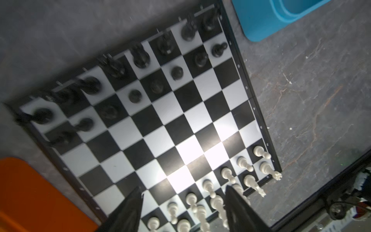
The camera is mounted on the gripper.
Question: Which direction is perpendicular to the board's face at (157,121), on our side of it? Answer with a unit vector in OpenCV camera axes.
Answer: [0.19, 0.14, -0.97]

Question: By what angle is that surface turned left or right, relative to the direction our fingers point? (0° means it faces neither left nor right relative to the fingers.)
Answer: Right by 10 degrees.

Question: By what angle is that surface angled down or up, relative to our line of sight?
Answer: Down by 10 degrees.

